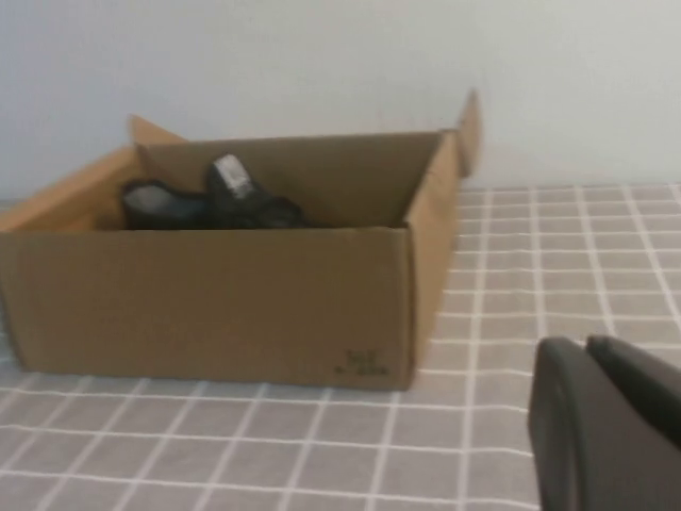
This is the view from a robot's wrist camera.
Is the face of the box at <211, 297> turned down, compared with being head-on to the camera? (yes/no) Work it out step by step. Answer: Normal (right, down, forward): (-0.24, 0.43, -0.87)
Result: Yes
